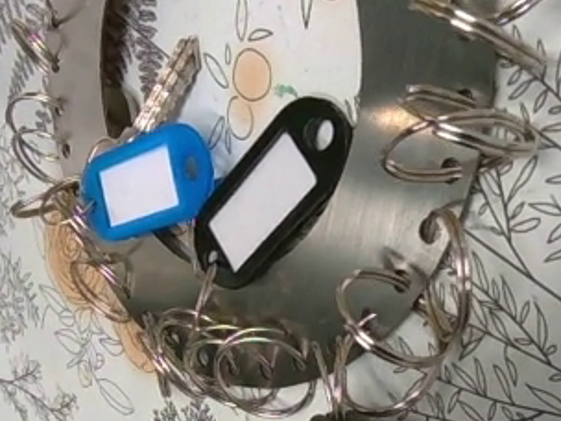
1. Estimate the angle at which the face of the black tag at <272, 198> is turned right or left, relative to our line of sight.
Left by 45°.
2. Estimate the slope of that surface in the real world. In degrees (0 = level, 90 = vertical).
6°.
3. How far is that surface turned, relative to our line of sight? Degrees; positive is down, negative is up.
-4
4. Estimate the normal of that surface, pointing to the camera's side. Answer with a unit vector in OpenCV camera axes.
[-0.70, -0.03, -0.71]
